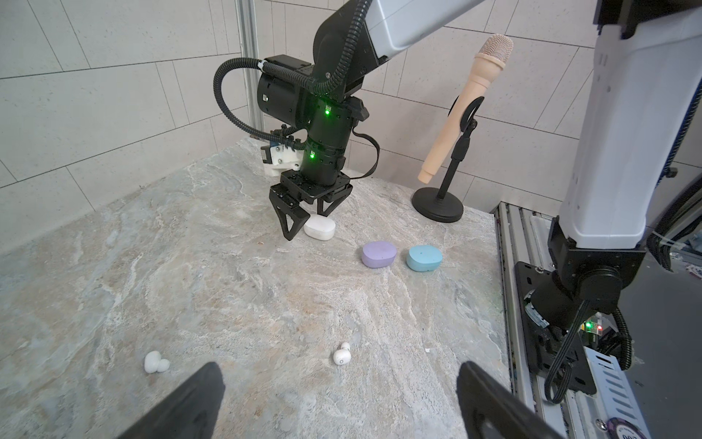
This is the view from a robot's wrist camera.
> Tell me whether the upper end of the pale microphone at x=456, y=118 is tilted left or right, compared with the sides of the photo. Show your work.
Ends: upper x=502, y=34; lower x=422, y=182
Result: Right
